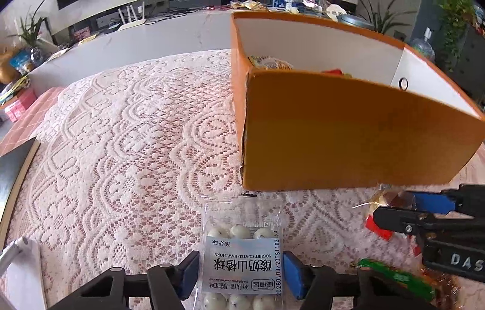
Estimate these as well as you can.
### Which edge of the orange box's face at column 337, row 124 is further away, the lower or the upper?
the lower edge

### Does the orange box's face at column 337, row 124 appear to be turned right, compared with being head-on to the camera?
yes

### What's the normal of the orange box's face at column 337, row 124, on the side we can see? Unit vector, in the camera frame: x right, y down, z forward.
(0.07, 0.72, -0.69)

